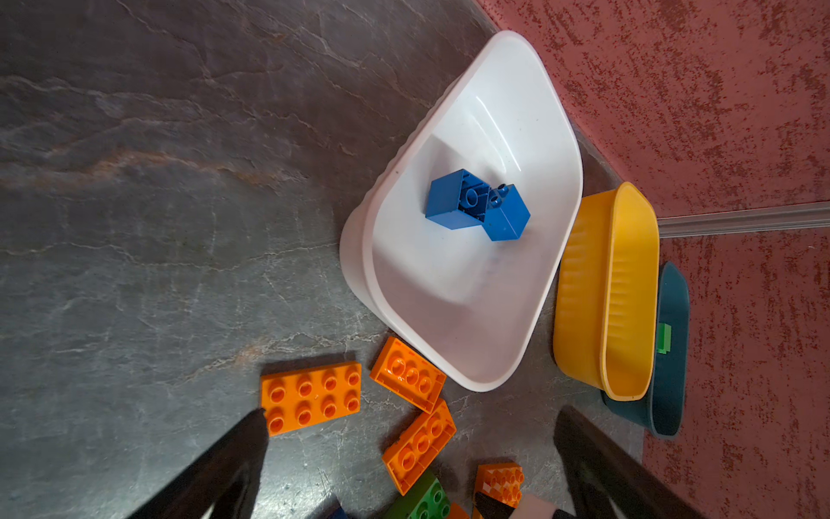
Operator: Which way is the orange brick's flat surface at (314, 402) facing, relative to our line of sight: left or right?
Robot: Right
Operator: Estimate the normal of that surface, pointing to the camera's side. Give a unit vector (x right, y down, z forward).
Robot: (0.59, -0.04, -0.80)
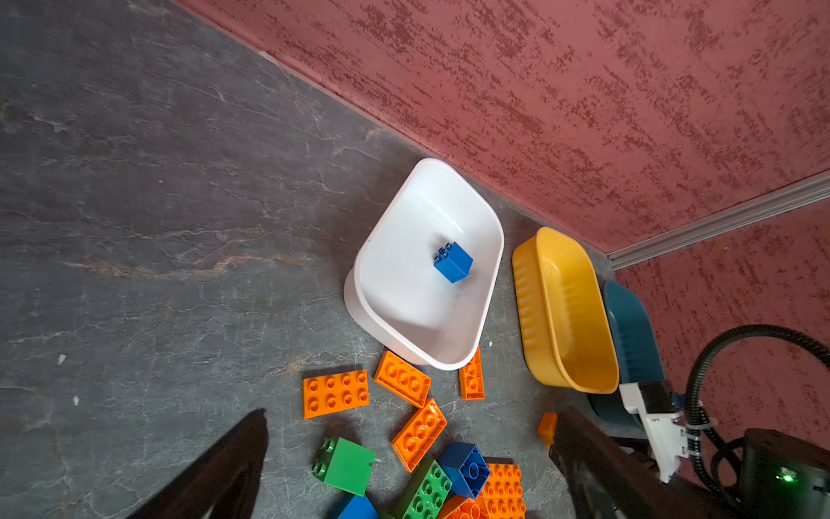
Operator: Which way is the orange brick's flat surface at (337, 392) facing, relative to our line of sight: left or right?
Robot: Right
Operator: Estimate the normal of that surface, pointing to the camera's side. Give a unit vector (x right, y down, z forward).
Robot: (0.54, -0.39, -0.75)
